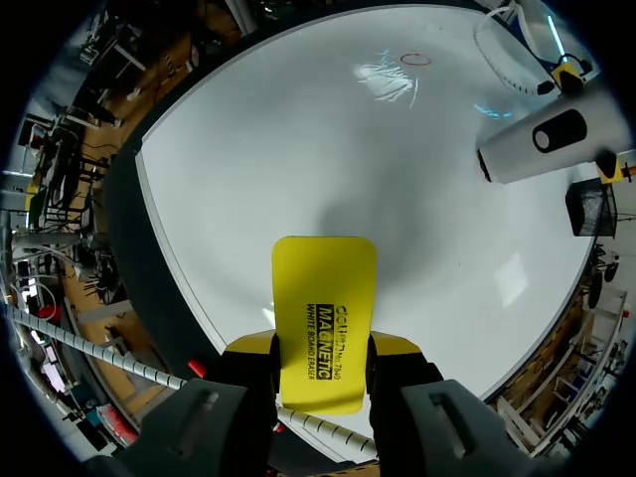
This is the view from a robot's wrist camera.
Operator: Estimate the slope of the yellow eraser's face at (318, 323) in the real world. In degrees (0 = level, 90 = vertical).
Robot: 4 degrees
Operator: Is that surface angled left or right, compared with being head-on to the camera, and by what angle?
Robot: 3 degrees left
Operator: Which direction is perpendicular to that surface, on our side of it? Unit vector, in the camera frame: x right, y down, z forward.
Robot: (-0.05, -0.04, -1.00)
